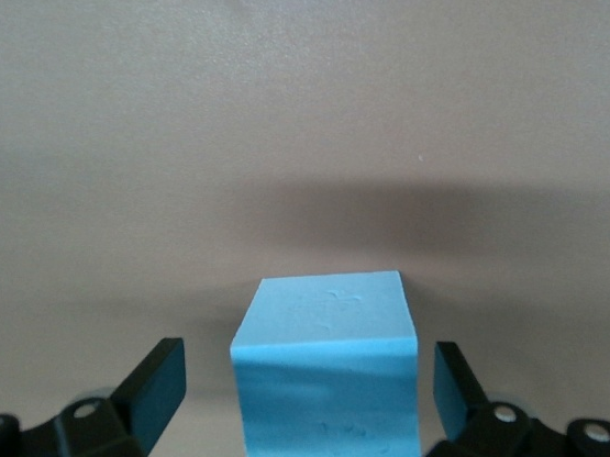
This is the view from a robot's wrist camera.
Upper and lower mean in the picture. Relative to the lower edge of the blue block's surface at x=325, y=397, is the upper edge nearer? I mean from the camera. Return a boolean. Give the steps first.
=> Normal (right, down, forward): x=-0.08, y=0.22, z=-0.97
Result: true
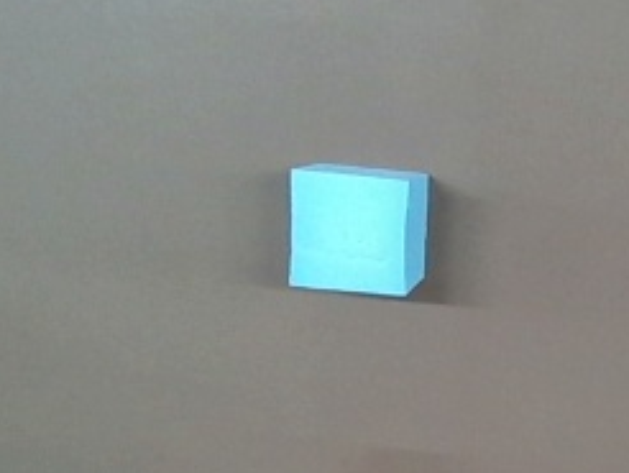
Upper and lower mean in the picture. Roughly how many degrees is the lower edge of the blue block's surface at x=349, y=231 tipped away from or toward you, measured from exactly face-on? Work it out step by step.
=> Normal (right, down, forward): x=-0.25, y=0.10, z=-0.96
Result: away from me by 5 degrees
